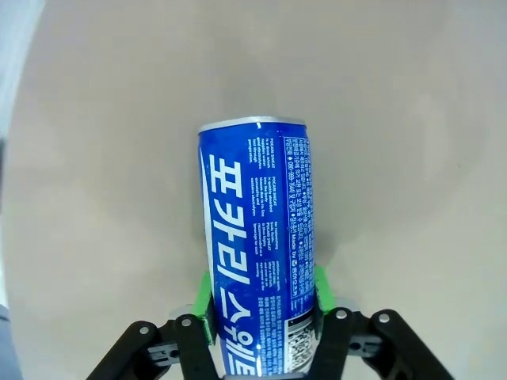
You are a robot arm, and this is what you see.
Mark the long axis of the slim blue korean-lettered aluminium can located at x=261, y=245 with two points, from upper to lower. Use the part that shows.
x=258, y=116 and x=264, y=375
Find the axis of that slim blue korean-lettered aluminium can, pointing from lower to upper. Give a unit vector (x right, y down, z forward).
[-0.03, -1.00, -0.09]
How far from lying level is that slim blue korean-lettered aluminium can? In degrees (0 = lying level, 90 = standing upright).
1°
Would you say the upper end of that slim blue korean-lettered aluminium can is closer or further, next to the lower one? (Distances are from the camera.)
Closer
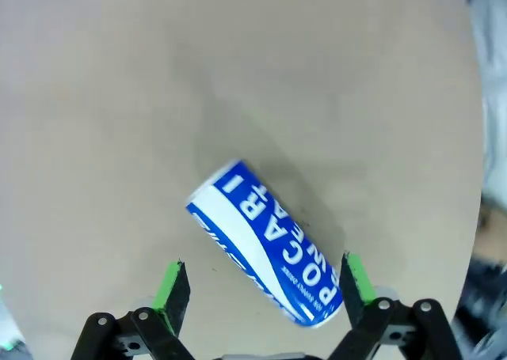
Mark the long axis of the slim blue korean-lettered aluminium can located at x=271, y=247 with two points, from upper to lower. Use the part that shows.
x=214, y=174 and x=330, y=318
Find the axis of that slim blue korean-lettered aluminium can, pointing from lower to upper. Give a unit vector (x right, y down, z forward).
[-0.61, -0.79, -0.09]
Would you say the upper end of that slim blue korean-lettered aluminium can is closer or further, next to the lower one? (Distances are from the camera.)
Closer
